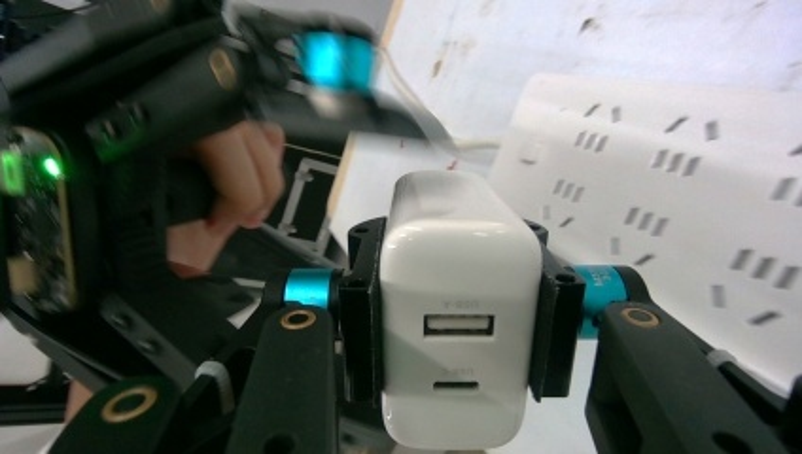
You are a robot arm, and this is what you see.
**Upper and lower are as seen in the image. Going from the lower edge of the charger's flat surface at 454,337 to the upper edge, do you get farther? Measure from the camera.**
no

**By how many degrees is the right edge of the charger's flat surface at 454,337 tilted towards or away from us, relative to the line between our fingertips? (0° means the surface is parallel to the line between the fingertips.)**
1° towards

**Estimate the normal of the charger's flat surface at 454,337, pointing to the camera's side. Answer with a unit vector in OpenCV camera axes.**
[-0.01, 0.26, -0.97]

